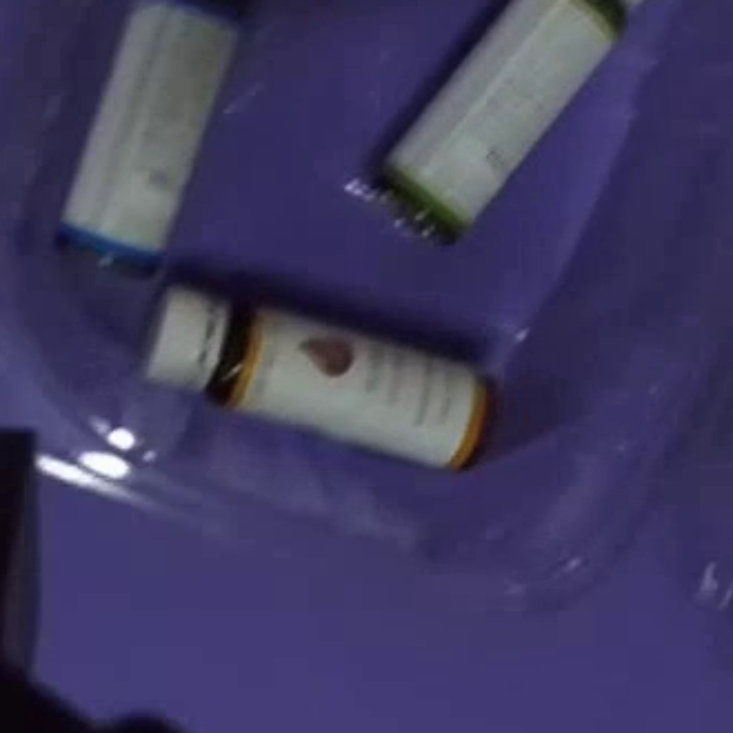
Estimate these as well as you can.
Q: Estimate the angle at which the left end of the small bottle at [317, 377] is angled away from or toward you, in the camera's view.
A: toward me by 12°
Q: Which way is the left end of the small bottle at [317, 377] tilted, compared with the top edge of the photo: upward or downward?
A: upward
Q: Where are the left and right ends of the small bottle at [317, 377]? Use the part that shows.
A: [153, 330] and [485, 425]
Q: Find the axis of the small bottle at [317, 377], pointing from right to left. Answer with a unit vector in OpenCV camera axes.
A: [-0.94, -0.27, -0.23]
